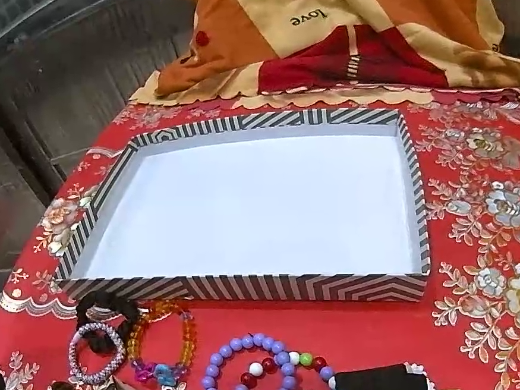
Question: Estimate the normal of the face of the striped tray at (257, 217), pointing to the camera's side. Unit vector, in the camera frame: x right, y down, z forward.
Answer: x=-0.22, y=-0.73, z=-0.65

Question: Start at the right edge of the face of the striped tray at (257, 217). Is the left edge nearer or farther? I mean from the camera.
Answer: Farther.

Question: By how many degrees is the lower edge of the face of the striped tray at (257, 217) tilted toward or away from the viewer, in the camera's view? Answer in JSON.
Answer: {"direction": "toward", "degrees": 45}

